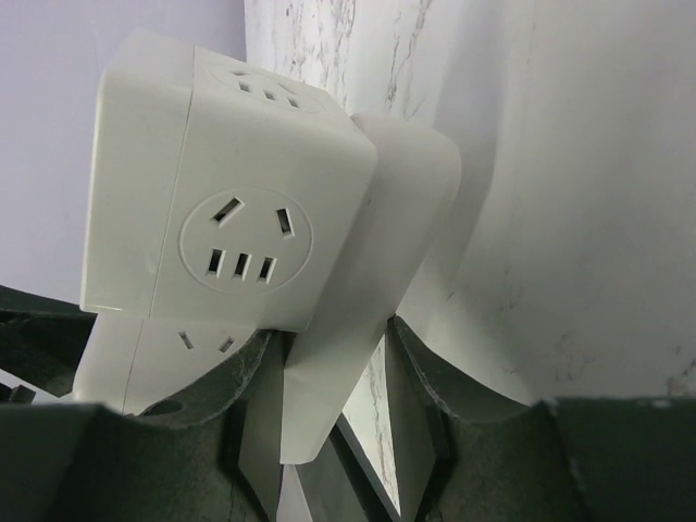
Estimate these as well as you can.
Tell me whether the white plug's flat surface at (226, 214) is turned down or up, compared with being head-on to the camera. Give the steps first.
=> Normal (right, down, forward): x=0.27, y=0.56, z=-0.79
Result: Down
